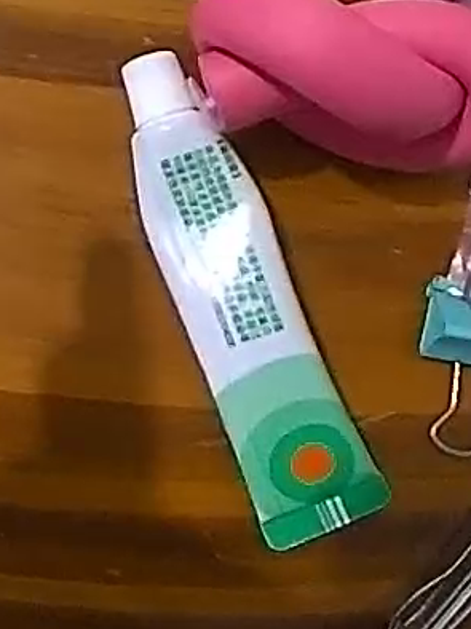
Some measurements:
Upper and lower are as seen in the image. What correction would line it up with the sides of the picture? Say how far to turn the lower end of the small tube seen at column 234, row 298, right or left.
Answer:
turn it left by 21°
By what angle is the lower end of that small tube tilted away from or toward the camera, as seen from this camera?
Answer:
away by 2°
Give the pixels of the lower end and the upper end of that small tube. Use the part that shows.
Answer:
column 333, row 534 and column 147, row 53
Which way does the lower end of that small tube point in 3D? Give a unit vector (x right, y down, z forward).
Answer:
(0.34, 0.94, 0.04)
